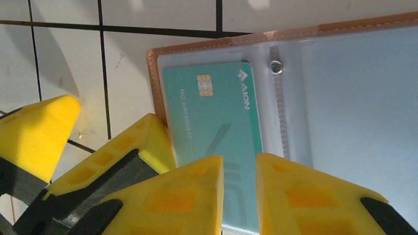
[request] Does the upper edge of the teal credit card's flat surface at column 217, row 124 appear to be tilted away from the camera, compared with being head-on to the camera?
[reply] no
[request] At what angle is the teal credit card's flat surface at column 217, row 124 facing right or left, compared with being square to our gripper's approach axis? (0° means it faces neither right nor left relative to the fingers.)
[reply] 32 degrees left
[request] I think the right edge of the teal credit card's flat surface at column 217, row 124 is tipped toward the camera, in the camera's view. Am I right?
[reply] yes
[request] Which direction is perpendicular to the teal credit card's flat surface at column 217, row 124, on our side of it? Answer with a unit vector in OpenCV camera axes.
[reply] x=-0.59, y=0.30, z=-0.75
